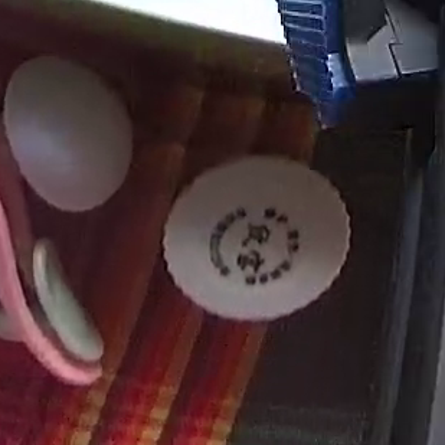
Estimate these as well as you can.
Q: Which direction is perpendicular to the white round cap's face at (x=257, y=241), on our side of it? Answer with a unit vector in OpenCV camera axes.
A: x=0.03, y=0.05, z=-1.00
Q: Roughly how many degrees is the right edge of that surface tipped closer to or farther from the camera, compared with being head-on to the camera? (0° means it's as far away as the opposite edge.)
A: 4° farther
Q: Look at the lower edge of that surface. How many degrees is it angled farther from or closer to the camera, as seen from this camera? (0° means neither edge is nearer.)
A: 4° farther
